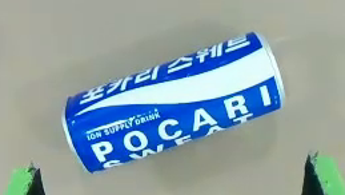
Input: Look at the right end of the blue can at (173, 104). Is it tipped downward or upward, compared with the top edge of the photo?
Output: upward
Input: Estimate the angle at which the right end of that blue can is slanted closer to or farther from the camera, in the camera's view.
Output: 3° closer to the camera
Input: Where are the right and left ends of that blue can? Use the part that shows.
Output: (276, 63) and (68, 142)
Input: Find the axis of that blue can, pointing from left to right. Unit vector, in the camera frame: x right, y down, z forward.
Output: [0.93, -0.36, -0.05]
